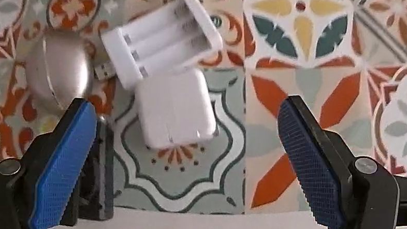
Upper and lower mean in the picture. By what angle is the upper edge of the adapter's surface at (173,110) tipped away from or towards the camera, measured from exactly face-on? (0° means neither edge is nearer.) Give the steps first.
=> Normal (right, down, forward): x=-0.04, y=-0.16, z=-0.99
Result: away by 10°
